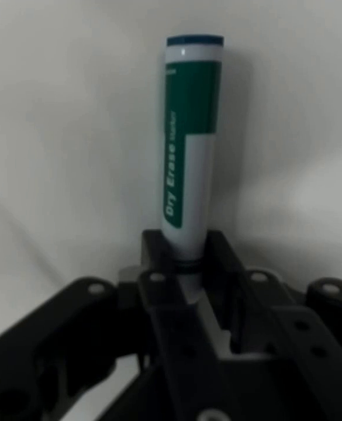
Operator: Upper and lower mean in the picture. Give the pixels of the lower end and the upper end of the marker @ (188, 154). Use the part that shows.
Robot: (183, 265) and (194, 34)
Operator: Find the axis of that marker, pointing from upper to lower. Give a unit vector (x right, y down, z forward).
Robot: (-0.03, 0.95, 0.30)
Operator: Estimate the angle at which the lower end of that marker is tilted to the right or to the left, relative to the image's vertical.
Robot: left by 3 degrees
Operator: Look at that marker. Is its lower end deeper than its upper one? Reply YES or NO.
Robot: YES
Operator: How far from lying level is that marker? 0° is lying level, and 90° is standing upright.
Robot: 3 degrees
